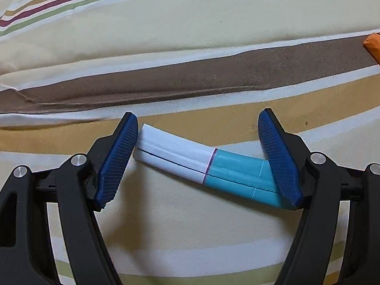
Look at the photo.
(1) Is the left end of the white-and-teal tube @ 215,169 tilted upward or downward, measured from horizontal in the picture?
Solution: up
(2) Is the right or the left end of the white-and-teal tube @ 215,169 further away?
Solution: left
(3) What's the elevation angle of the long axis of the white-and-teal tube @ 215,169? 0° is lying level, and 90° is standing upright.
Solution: 6°
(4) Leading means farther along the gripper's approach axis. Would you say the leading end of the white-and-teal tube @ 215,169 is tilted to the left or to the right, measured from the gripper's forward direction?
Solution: left
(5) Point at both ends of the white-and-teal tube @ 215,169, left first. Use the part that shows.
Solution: 137,136 and 295,193
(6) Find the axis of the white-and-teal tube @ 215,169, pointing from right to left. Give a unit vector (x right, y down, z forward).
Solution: (-0.89, -0.35, 0.29)
